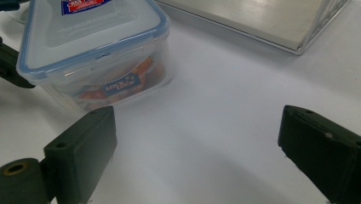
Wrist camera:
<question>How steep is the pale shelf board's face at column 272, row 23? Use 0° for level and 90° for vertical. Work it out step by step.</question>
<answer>Normal (right, down, forward): x=-0.12, y=-0.61, z=-0.78
Up: x=-0.13, y=-0.59, z=-0.79
Result: 1 deg</answer>
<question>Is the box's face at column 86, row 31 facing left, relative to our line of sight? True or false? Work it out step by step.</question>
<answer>Normal (right, down, forward): x=-0.11, y=-0.57, z=-0.81
Result: True</answer>
